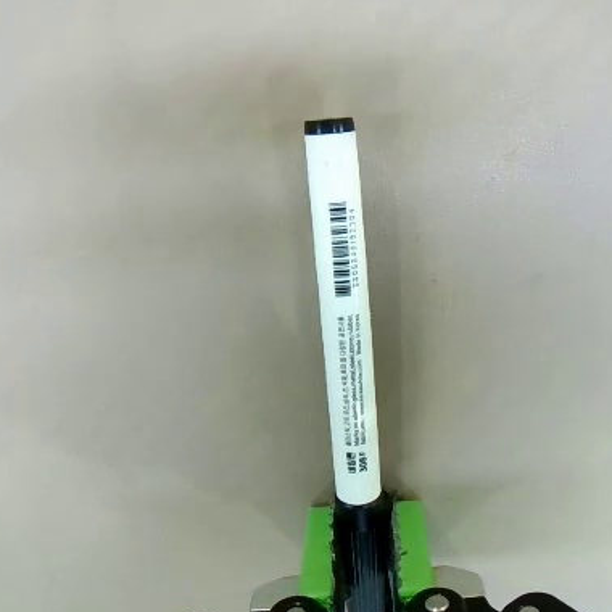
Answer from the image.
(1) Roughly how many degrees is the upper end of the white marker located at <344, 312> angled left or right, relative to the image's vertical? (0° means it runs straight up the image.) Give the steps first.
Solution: Ends: upper <329, 119>; lower <358, 505>
Result: left by 4 degrees
